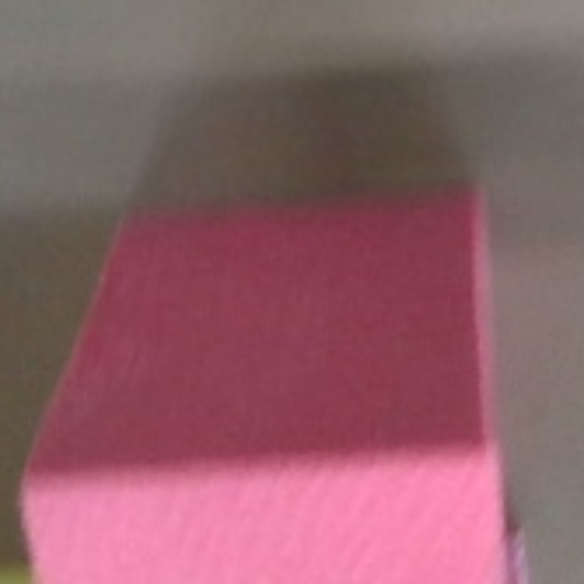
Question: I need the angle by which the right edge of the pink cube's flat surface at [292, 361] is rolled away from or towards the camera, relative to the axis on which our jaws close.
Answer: towards by 4°

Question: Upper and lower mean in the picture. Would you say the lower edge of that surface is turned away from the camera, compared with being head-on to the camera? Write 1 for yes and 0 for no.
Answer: 0

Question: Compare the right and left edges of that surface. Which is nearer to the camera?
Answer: right

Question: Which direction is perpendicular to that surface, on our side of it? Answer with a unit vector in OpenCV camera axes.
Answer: x=-0.11, y=-0.88, z=-0.46

